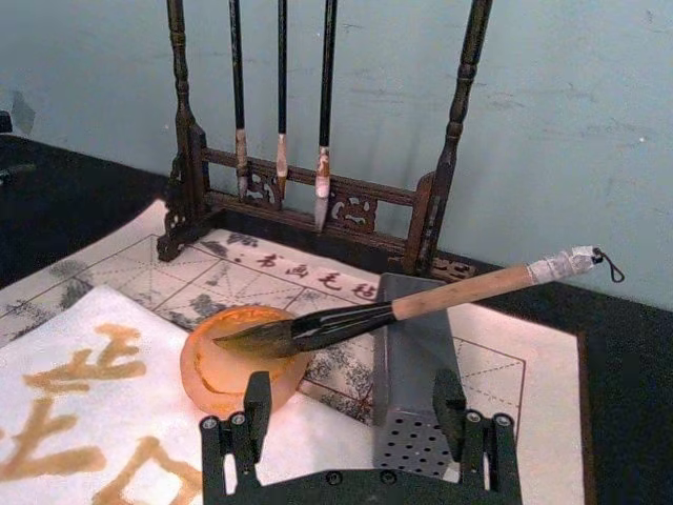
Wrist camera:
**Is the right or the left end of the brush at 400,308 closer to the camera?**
The right end

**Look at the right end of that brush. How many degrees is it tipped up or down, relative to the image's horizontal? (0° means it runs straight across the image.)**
15 degrees up

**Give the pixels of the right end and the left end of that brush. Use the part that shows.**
603,254 and 217,356

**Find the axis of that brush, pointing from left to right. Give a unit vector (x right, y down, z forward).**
(0.89, -0.30, -0.34)

